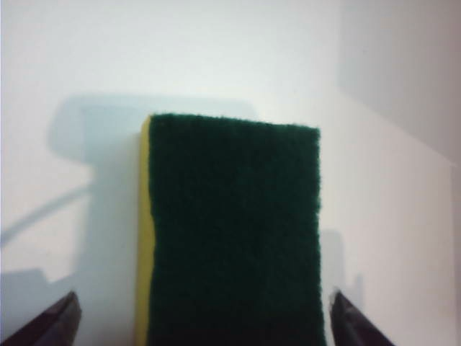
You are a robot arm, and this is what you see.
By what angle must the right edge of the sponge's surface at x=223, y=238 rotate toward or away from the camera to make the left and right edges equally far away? Turn it 22 deg toward the camera.
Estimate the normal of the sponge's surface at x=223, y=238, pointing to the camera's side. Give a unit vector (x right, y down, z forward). [0.39, -0.07, -0.92]
